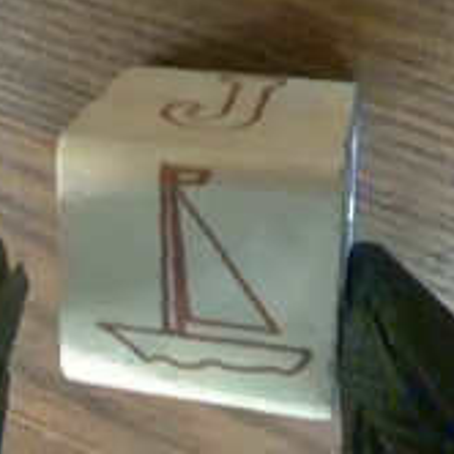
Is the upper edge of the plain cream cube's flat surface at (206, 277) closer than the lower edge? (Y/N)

Y

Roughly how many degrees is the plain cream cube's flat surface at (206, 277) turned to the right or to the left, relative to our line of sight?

15 deg to the left

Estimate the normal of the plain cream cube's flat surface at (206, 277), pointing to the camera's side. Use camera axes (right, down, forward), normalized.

x=-0.21, y=0.42, z=-0.88

